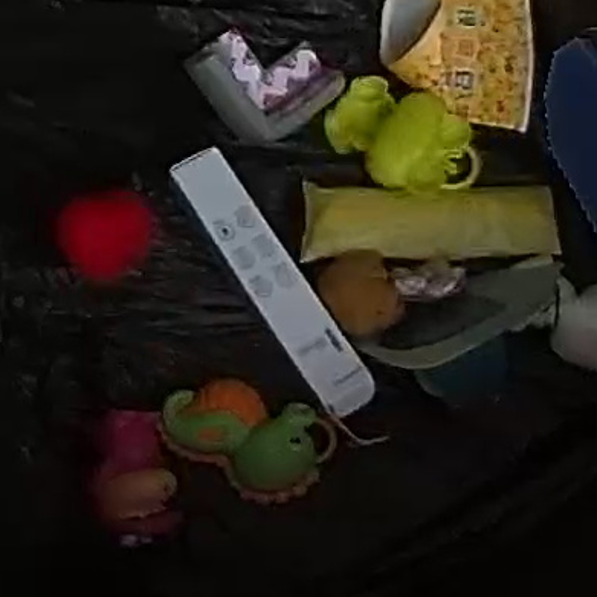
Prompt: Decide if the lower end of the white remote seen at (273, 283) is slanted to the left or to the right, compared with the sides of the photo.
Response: to the right

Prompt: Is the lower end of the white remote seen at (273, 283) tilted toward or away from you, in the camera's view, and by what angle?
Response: toward me by 6°

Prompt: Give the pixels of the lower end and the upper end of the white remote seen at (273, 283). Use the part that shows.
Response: (359, 408) and (190, 155)

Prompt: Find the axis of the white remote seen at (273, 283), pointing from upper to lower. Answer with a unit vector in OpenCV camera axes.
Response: x=0.54, y=0.84, z=-0.07

